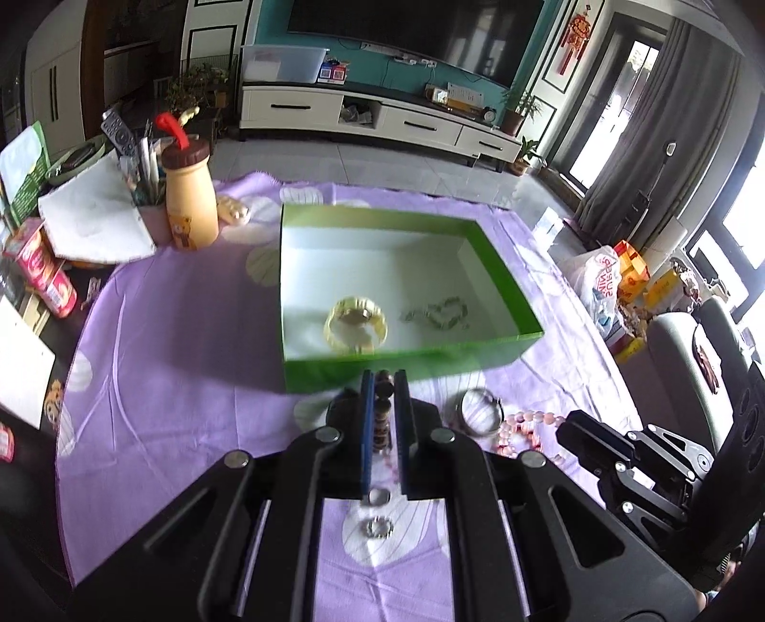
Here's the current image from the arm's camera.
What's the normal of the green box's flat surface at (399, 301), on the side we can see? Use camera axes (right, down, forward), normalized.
x=0.25, y=-0.60, z=-0.76

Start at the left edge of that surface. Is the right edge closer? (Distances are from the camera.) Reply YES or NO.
NO

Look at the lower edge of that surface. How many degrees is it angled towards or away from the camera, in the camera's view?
towards by 41 degrees

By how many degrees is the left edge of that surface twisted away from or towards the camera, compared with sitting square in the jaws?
towards by 14 degrees

